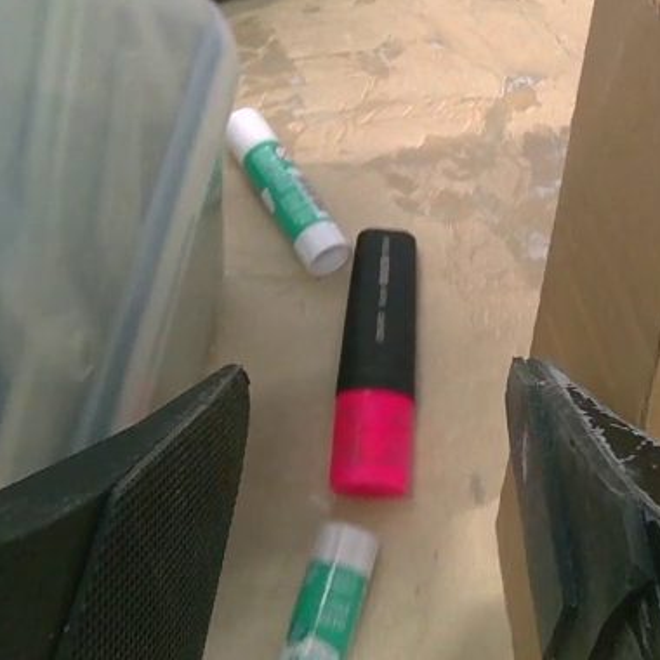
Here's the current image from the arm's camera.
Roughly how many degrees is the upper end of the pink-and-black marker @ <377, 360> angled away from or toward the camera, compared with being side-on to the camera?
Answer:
29 degrees away
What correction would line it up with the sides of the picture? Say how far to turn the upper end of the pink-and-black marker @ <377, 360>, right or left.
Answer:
Turn it 2 degrees left
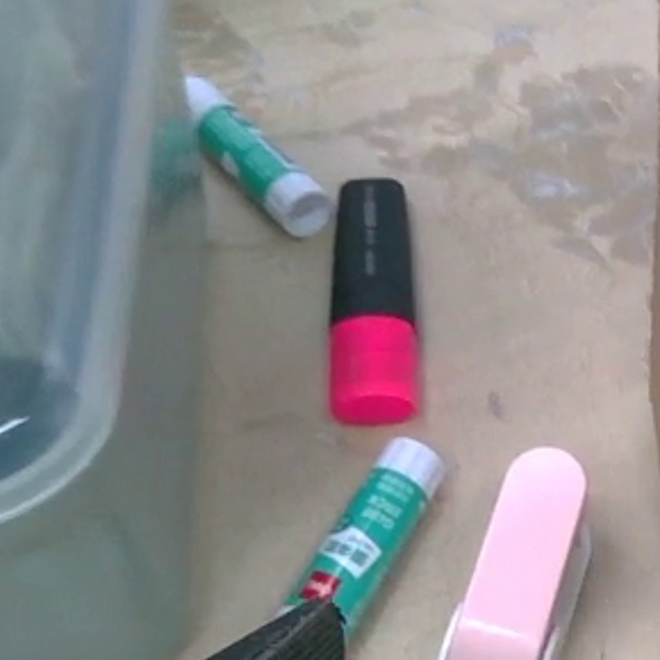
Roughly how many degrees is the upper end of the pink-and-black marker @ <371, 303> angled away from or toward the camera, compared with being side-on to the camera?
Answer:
46 degrees away
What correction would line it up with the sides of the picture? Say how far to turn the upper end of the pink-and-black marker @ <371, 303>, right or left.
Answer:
0 degrees
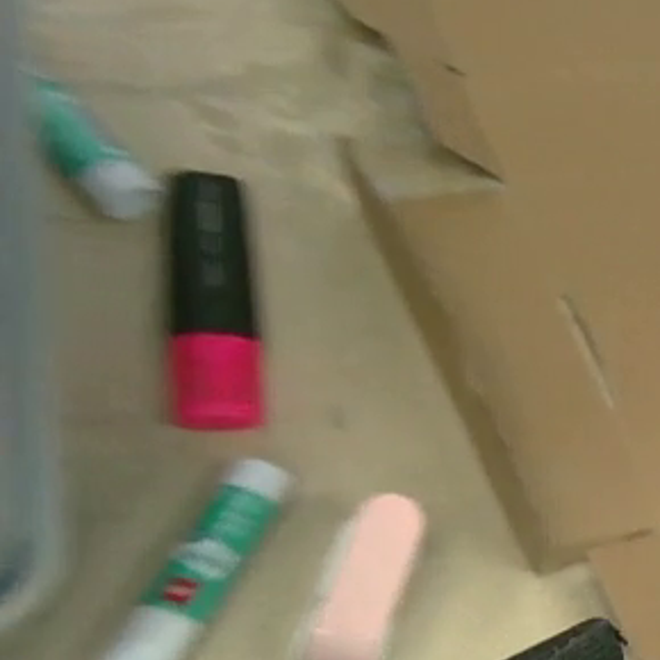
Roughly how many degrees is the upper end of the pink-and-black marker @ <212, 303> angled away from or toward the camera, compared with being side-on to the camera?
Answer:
29 degrees away
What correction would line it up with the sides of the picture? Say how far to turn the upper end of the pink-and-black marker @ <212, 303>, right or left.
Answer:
Turn it 2 degrees right
